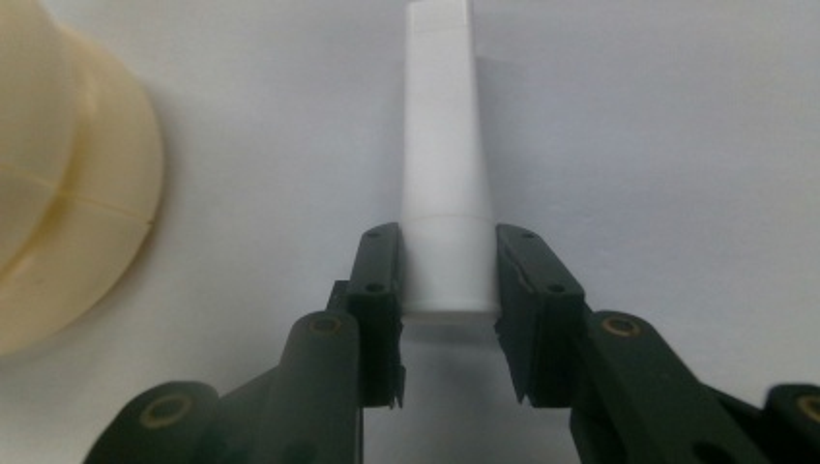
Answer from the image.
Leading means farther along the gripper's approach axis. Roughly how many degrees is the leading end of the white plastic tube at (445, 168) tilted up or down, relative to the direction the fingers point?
57° up.
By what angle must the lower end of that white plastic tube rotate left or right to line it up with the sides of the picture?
Turn it 3° left.
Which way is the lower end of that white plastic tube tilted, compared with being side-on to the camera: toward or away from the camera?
Toward.
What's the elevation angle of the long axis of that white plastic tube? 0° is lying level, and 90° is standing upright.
2°.
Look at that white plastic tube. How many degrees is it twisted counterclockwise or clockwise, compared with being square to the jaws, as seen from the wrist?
2° counterclockwise.
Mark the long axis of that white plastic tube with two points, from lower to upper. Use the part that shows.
(453, 321) and (436, 0)
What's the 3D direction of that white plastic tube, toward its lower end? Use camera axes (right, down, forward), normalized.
(0.03, 0.96, -0.26)
